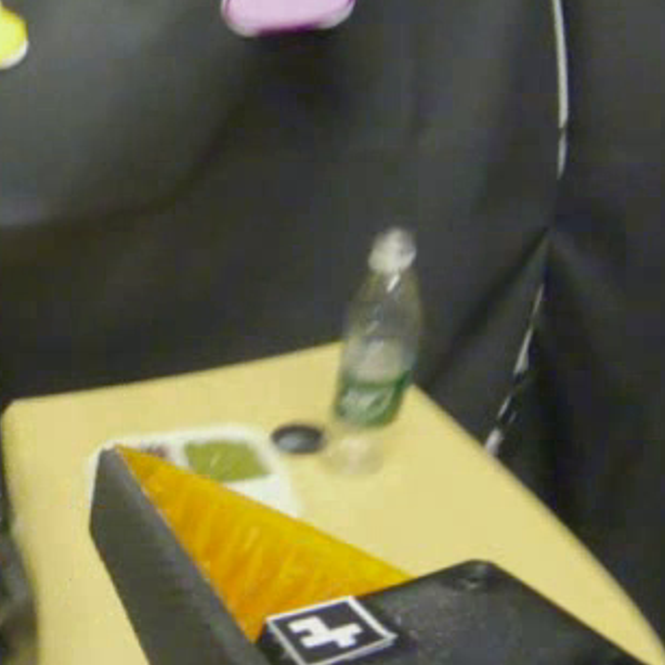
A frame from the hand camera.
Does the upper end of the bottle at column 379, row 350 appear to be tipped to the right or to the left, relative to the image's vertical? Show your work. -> Ends: upper column 399, row 230; lower column 345, row 469
Result: To the right
